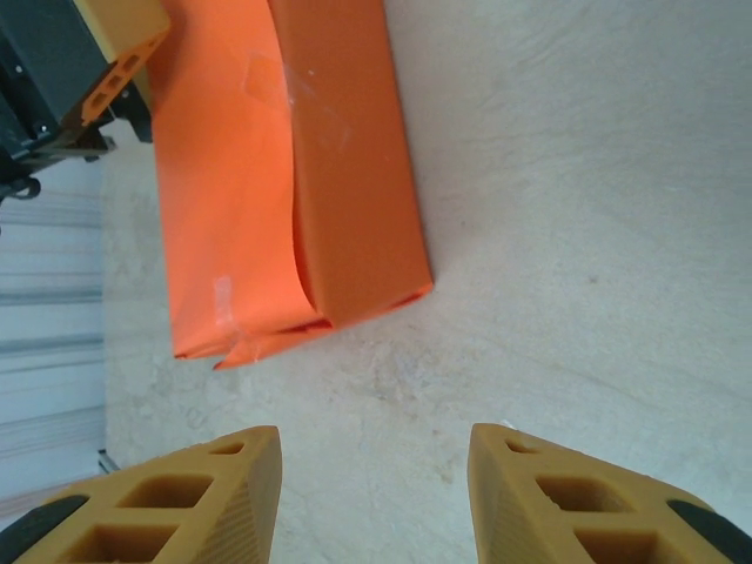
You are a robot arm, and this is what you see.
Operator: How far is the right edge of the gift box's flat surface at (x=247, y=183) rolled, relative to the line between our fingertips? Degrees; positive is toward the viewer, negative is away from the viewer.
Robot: 45
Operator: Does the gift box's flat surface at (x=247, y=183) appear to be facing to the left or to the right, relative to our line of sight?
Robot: to the left
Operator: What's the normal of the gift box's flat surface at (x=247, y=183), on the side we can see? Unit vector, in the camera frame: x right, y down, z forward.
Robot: x=-0.71, y=0.01, z=-0.70
